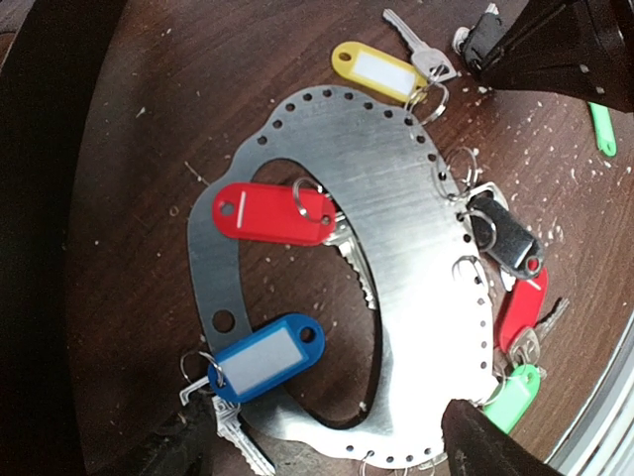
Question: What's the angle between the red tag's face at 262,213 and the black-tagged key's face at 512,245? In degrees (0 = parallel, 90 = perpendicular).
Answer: 13 deg

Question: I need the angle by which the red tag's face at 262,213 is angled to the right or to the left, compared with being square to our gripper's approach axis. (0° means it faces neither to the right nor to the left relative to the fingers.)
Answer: right by 7 deg

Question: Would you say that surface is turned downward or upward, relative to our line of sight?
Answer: up

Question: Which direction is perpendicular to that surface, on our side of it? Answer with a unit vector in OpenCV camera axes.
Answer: [0.06, -0.12, -0.99]

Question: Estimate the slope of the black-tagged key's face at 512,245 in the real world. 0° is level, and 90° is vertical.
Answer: 17 deg

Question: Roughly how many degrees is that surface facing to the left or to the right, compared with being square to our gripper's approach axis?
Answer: left by 5 deg

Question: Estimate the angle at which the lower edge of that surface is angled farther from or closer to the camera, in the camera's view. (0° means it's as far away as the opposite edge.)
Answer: farther by 2 deg

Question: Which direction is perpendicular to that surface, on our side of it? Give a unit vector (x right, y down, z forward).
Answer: [-0.13, 0.01, -0.99]

